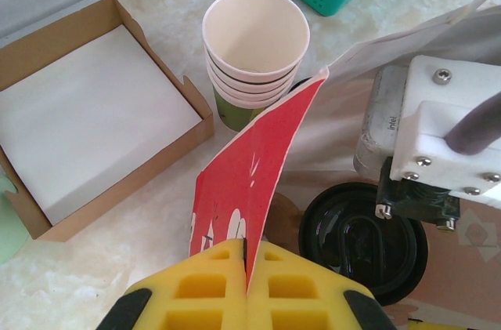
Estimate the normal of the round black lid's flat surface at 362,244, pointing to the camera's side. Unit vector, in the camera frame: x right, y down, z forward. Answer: (-0.20, -0.30, -0.93)
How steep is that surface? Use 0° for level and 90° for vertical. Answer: 19°
